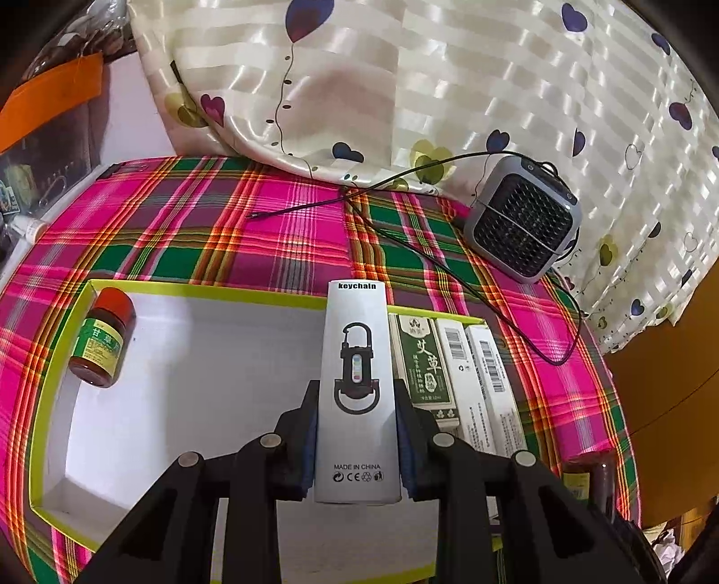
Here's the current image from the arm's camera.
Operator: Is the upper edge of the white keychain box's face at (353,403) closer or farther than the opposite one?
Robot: farther
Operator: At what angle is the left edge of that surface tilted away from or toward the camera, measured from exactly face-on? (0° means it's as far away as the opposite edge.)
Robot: 0°
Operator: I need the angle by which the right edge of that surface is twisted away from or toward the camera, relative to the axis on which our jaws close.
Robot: 0°
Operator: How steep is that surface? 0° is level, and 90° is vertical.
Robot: 14°
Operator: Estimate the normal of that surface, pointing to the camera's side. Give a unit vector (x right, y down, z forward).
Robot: (0.03, -0.69, -0.72)
